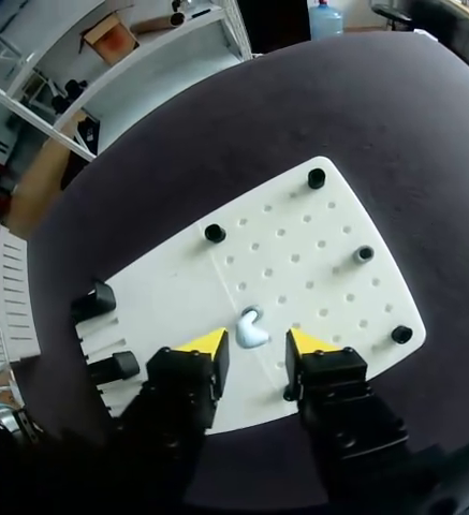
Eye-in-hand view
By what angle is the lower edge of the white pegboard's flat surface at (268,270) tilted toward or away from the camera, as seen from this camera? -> 5° toward the camera.
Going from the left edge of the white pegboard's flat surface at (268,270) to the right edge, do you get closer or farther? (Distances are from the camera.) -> Closer.
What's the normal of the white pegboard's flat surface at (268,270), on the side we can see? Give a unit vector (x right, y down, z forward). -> [-0.30, -0.15, -0.94]
